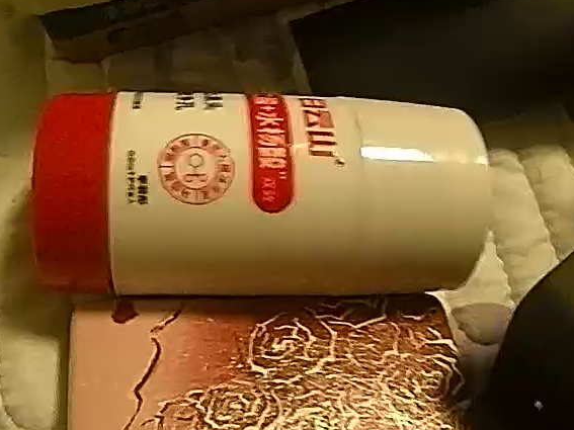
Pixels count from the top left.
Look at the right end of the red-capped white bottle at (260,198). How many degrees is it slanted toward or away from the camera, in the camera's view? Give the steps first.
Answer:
Ends: right (489,192); left (31,207)
Axis, left to right (right, down, forward): [0.99, -0.04, 0.16]
Result: Away from the camera by 8°.
